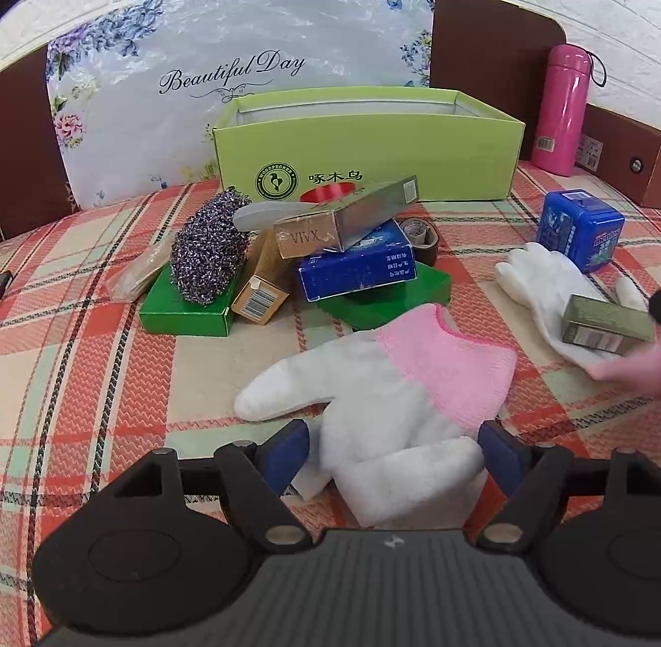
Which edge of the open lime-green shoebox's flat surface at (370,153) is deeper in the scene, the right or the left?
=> The right edge.
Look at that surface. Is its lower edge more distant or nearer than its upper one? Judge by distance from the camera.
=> More distant.
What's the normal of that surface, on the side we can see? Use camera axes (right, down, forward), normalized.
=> (0.15, 0.71, -0.68)
